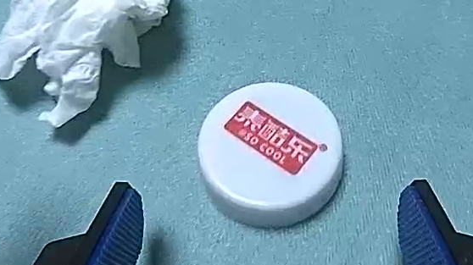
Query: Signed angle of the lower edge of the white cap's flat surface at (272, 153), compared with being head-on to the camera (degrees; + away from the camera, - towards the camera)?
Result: -24
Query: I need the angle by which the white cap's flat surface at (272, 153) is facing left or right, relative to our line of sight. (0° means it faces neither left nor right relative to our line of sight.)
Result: left by 3 deg
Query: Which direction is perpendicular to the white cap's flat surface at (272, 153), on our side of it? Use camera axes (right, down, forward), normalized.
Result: [-0.10, -0.45, -0.89]
